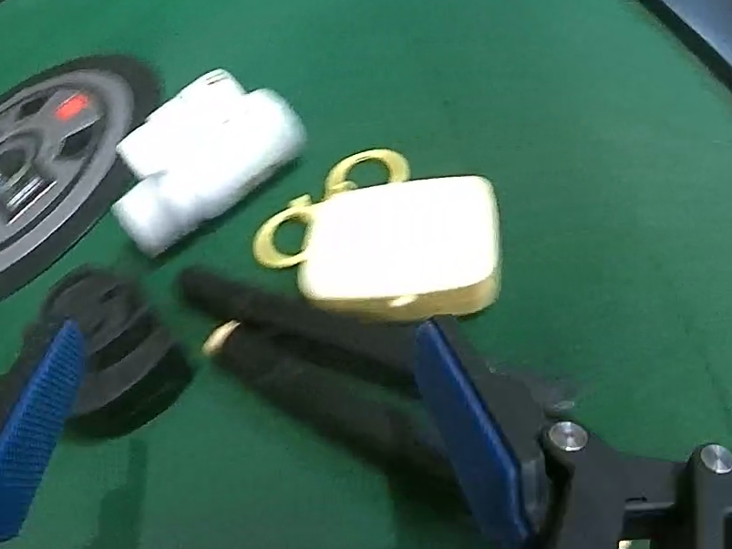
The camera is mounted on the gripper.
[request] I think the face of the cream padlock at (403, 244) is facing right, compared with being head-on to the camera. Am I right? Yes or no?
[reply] no
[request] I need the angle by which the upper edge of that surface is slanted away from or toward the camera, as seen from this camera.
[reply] away by 34°
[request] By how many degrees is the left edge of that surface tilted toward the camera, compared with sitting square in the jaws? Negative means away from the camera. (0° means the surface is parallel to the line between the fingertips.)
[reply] -25
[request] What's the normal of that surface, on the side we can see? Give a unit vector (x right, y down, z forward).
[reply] [-0.27, -0.51, -0.82]
